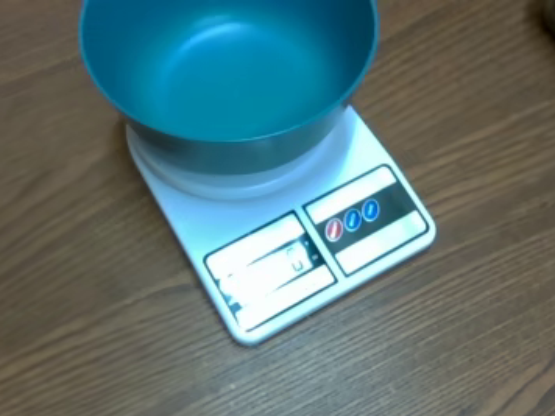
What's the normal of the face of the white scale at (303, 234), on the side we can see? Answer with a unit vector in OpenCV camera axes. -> [0.05, -0.40, -0.92]
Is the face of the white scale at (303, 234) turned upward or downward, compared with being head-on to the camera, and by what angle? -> Upward by 21 deg
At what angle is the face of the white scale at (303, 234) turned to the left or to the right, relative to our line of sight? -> To the right by 6 deg
